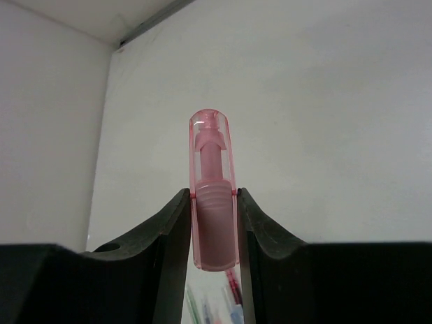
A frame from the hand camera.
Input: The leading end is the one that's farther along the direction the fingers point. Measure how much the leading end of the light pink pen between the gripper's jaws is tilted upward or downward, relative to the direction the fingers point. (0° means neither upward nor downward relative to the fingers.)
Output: 29 deg up.
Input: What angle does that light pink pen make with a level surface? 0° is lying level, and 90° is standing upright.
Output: 1 deg.
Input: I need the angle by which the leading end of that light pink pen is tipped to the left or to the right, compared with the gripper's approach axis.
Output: 2 deg left.
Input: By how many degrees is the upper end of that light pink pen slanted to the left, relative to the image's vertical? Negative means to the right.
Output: 2
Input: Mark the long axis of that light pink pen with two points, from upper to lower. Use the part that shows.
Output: (208, 109) and (214, 271)
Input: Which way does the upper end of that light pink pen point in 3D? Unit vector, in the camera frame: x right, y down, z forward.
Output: (-0.04, -0.98, 0.18)
